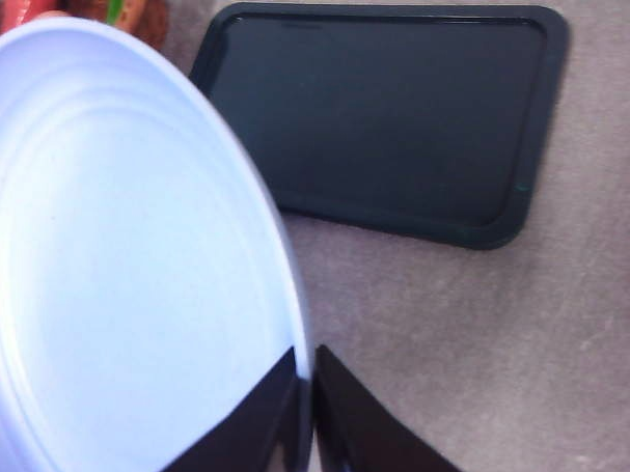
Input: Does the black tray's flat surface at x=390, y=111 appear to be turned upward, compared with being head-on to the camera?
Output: Yes.
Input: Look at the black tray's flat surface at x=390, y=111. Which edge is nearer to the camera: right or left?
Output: Right.
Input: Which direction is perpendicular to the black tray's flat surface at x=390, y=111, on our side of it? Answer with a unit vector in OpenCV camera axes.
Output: x=-0.32, y=-0.31, z=-0.90
